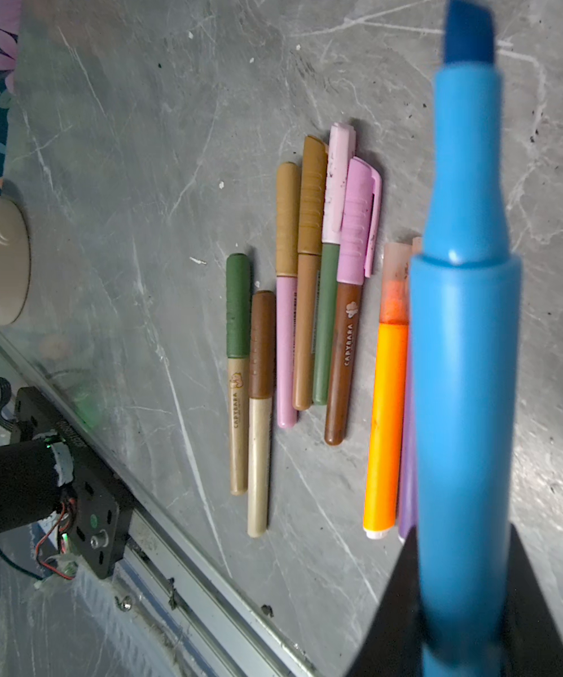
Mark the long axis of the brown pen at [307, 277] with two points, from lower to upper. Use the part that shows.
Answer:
[301, 410] and [314, 137]
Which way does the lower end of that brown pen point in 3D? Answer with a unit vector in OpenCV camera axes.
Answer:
[-0.03, 0.99, 0.14]
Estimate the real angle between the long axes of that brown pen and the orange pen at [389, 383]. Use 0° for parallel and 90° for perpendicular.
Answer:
3 deg
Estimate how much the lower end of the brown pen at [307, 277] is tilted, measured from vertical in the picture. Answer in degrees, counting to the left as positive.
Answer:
3
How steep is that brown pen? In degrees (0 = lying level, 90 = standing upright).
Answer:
2 deg
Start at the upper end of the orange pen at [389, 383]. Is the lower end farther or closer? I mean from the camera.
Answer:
Farther
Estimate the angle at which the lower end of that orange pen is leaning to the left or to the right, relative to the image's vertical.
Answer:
3 deg to the left
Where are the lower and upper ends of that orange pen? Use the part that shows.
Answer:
[380, 538] and [397, 242]
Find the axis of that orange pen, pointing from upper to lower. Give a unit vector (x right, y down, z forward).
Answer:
[-0.04, 0.99, 0.09]
